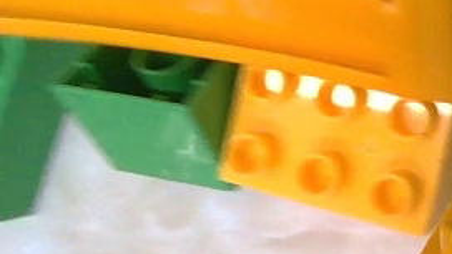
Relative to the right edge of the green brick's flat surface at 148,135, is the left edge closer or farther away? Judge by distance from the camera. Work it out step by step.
Normal (right, down, forward): x=-0.47, y=0.71, z=-0.51
Result: farther away

